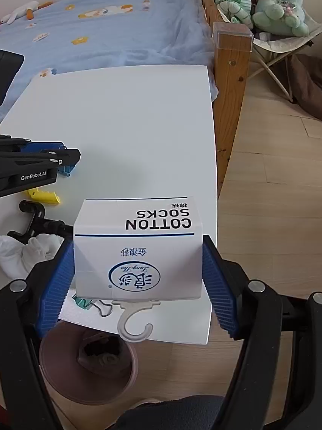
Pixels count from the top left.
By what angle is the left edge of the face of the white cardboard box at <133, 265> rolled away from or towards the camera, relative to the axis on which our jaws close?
4° away from the camera.
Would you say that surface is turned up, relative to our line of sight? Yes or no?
No.
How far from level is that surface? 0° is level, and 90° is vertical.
31°.
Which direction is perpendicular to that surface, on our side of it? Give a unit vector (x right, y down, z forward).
x=0.04, y=0.11, z=-0.99
